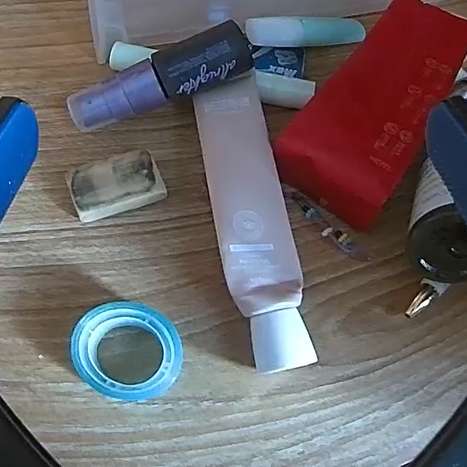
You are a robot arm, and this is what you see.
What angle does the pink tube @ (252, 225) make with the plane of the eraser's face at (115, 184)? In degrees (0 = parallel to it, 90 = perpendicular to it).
1 degree
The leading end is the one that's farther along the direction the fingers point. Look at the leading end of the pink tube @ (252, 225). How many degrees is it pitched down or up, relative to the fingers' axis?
up by 21 degrees
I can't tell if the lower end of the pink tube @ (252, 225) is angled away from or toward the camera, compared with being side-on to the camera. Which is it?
toward
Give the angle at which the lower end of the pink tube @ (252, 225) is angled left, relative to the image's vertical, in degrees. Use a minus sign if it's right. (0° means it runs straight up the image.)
-12
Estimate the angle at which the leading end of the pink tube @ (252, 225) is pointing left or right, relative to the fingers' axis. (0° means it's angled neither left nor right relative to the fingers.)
left by 9 degrees
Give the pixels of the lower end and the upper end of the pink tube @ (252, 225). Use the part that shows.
(284, 371) and (222, 76)
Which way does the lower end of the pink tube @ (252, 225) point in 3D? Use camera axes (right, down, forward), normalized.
x=0.16, y=0.92, z=-0.36
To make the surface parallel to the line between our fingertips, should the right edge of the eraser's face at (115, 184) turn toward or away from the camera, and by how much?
turn it toward the camera by 5 degrees
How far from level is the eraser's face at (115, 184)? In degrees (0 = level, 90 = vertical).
1 degree
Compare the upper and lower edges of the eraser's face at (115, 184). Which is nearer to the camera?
lower
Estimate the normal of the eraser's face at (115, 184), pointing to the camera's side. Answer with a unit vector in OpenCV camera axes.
x=0.11, y=-0.35, z=-0.93
